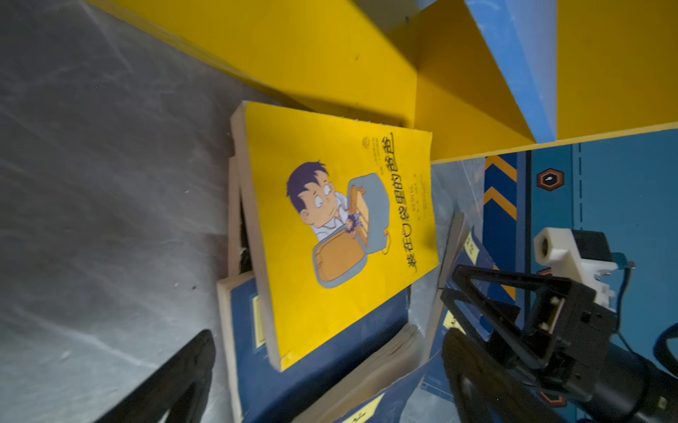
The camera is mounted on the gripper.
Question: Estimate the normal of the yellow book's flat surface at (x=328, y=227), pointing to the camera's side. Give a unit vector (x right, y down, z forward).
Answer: [0.69, -0.09, -0.72]

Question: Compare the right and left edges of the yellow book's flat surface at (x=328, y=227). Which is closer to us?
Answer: left

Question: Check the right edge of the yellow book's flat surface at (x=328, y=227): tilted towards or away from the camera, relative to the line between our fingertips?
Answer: away

